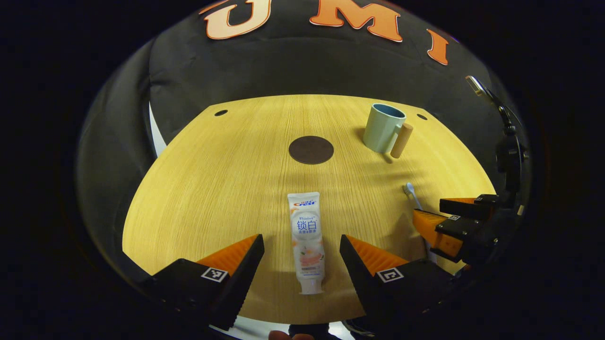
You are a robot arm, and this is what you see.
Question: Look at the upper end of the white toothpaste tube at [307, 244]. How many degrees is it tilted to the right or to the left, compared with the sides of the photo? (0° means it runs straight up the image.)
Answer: 5 degrees left

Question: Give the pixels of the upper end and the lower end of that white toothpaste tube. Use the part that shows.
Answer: [303, 192] and [311, 294]

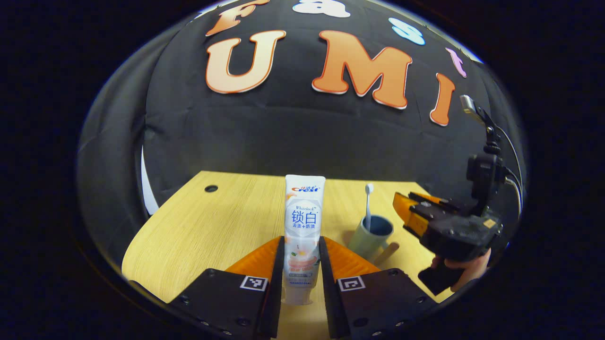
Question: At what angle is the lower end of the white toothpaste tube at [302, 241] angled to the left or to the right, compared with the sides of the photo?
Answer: 3 degrees left

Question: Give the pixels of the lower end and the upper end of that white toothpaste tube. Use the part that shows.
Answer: [299, 304] and [305, 175]

